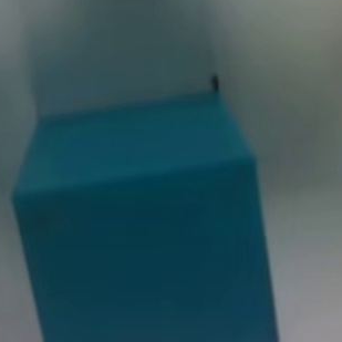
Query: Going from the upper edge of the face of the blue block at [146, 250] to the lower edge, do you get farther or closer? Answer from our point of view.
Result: Farther.
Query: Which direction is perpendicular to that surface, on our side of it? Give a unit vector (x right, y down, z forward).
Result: x=0.07, y=0.35, z=-0.93
